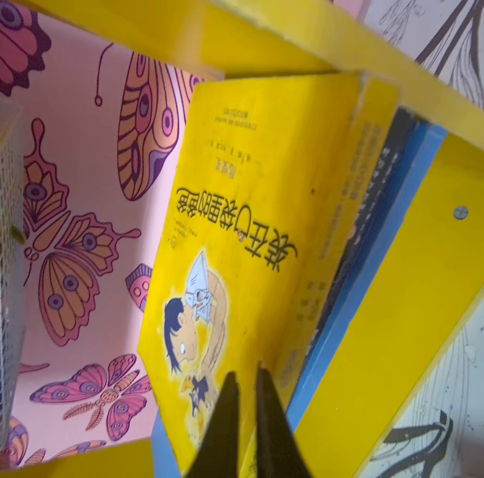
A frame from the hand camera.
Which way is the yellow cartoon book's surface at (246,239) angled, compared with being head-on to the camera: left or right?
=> left
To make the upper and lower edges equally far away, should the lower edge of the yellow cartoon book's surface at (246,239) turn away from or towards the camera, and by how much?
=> turn it away from the camera by 6 degrees
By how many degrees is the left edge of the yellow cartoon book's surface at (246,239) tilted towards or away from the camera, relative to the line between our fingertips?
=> away by 55 degrees
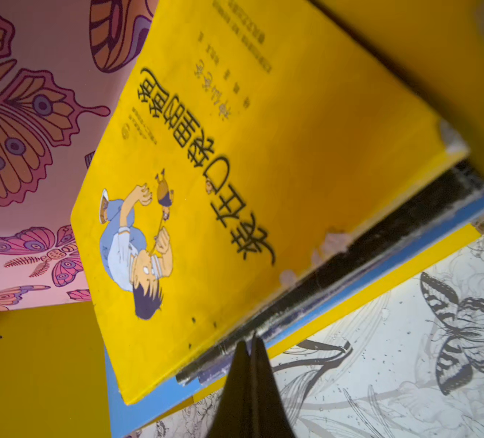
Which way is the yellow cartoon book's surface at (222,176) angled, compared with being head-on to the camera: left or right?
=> left
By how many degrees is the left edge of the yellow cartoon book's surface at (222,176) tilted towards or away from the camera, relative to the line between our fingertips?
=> away by 42 degrees
